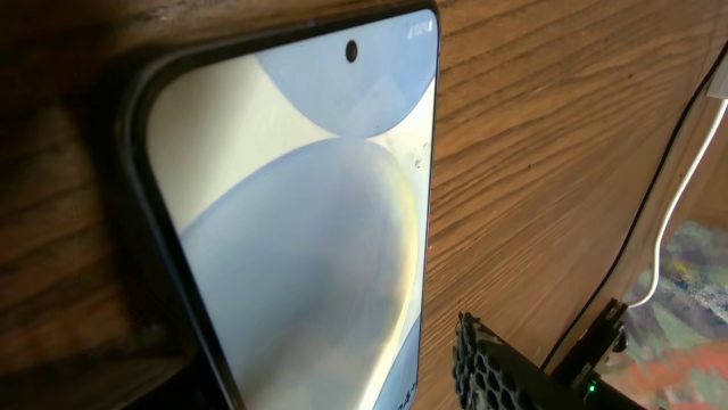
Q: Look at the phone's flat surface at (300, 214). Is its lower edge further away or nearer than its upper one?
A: further away
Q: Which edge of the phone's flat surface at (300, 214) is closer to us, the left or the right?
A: left
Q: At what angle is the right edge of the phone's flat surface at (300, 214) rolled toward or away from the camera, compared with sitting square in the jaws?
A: away by 46 degrees
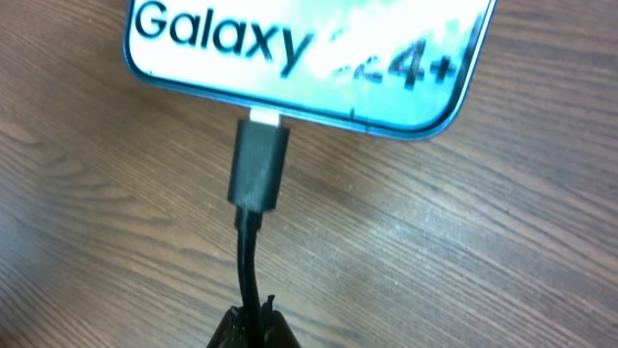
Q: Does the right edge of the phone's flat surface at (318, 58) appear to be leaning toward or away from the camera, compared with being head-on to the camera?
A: toward
